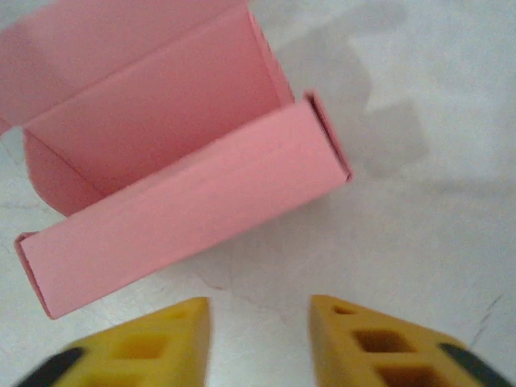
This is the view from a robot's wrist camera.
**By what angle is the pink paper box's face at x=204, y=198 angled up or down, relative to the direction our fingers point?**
Up by 30 degrees.

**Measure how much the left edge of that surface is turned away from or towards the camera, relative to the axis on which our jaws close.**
Away by 9 degrees.

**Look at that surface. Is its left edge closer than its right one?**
No.

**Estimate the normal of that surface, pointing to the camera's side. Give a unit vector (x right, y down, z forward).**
[-0.15, -0.07, -0.99]

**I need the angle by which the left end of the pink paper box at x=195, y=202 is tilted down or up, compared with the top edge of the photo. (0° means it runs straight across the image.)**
Down by 27 degrees.

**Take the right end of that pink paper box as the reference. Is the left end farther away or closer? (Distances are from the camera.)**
Farther away.

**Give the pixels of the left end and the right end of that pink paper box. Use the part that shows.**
x=32, y=286 and x=333, y=132

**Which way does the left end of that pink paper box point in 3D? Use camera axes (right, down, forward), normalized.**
[-0.89, 0.45, 0.10]

